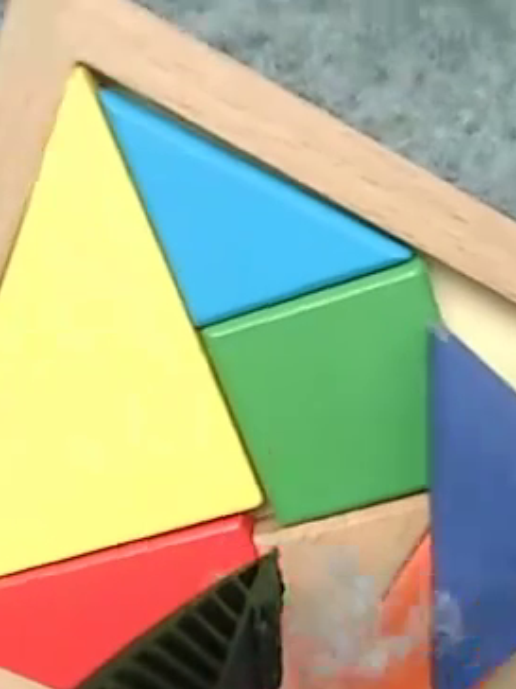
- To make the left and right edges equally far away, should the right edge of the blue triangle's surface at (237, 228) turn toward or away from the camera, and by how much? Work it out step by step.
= Normal (right, down, forward): (-0.08, 0.24, -0.97)
Result: Turn it 6 degrees away from the camera
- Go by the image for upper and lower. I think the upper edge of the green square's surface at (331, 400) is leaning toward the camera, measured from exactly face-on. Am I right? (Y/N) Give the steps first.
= Normal (right, down, forward): (-0.07, 0.28, -0.96)
Result: Y
